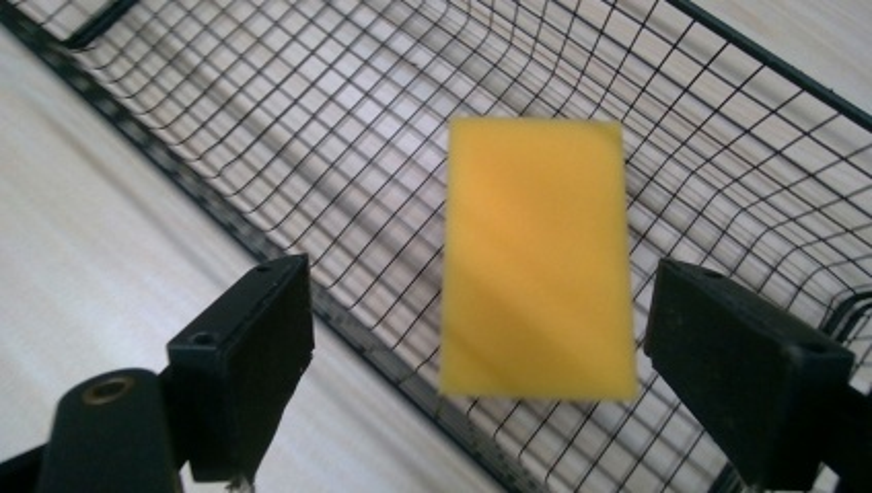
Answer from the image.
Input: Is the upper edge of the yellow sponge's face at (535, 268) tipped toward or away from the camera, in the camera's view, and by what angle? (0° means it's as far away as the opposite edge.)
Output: away by 11 degrees
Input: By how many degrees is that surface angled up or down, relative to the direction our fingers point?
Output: up by 31 degrees
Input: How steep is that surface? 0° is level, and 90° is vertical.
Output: 1 degree
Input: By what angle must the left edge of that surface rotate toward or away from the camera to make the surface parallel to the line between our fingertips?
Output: turn it toward the camera by 3 degrees
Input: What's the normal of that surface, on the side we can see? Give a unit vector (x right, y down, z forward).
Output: x=-0.04, y=-0.23, z=-0.97
